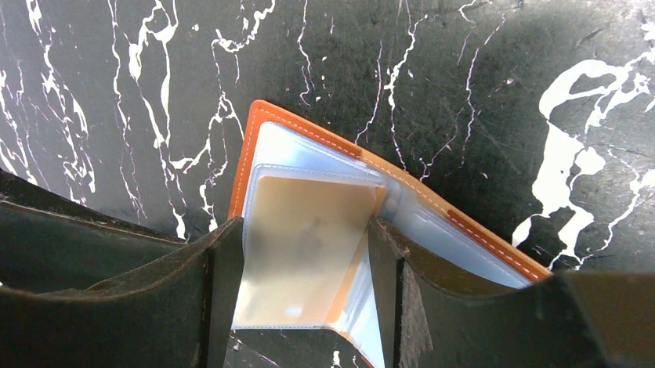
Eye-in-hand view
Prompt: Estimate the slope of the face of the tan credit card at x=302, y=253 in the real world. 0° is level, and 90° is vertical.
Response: 44°

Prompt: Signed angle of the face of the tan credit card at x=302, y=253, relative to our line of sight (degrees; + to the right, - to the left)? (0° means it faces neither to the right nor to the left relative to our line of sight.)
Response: 15

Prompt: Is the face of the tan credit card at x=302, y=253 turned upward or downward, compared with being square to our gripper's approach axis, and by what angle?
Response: 21° upward

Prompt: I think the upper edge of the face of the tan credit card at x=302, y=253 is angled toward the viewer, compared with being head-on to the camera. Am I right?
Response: yes

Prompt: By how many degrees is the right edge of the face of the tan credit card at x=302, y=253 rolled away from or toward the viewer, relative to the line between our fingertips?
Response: 13° away from the viewer

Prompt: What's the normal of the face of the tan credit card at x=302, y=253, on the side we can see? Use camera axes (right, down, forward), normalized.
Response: (0.26, 0.48, -0.84)

